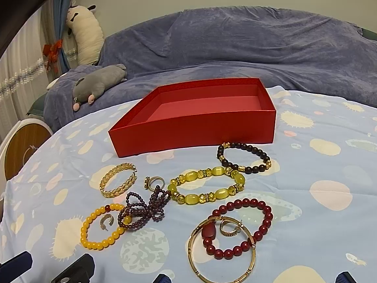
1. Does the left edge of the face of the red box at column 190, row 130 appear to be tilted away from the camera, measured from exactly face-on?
Yes
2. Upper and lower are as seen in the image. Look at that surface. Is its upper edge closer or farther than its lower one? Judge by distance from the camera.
Closer
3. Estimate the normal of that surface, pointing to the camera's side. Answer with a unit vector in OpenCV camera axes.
(-0.17, 0.50, -0.85)
